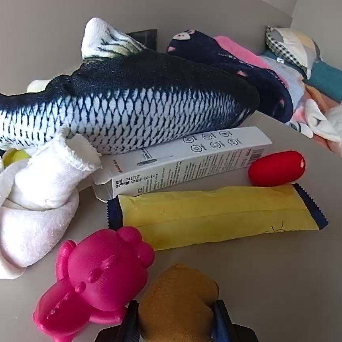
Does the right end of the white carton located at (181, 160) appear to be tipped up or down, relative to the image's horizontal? up
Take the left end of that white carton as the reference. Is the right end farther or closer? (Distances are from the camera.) farther
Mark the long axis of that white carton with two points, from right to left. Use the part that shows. (271, 141) and (93, 188)
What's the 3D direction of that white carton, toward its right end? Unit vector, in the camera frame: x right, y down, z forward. x=0.88, y=-0.26, z=0.41
